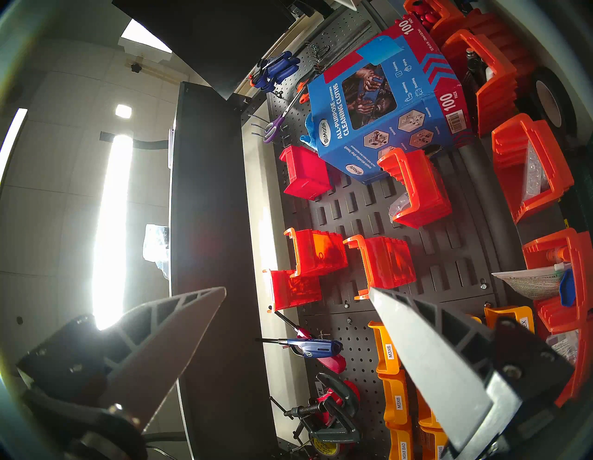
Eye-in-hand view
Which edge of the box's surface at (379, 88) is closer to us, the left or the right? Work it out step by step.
Normal (right, down, forward): [-0.67, -0.13, -0.73]
Result: the right edge
